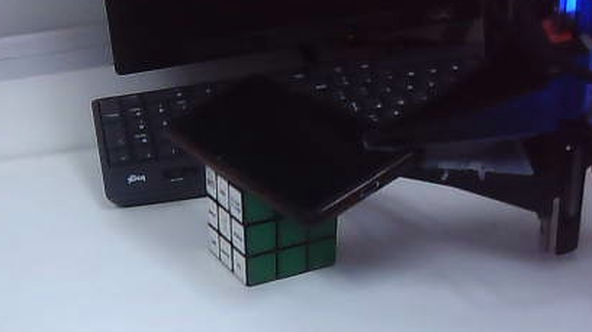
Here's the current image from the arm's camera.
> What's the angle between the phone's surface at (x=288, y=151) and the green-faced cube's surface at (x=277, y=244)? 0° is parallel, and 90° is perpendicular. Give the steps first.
Normal (right, down, forward): [-0.10, -0.85, -0.52]
Other normal: [0.48, 0.27, -0.84]
Result: 81 degrees
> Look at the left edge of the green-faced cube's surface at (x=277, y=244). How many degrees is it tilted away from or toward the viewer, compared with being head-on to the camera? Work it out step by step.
Normal (right, down, forward): [0.48, 0.27, -0.84]
Result: toward by 29 degrees
